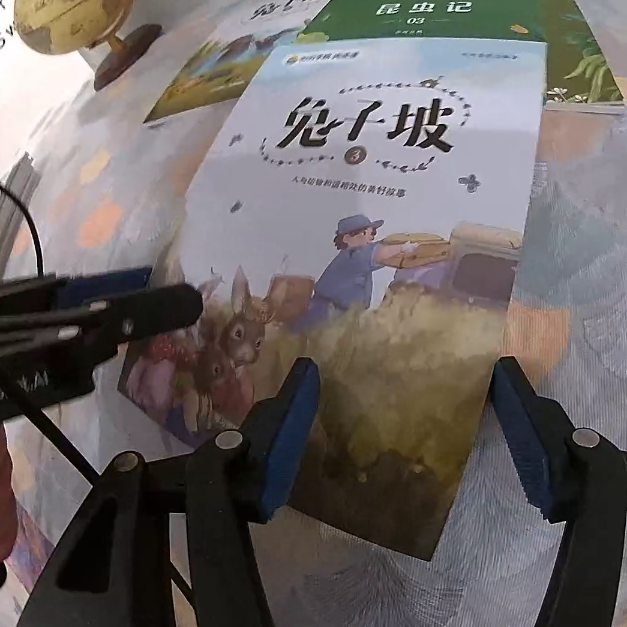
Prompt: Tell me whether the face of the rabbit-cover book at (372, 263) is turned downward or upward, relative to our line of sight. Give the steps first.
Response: Normal (right, down, forward): x=-0.39, y=-0.26, z=-0.88
Result: up

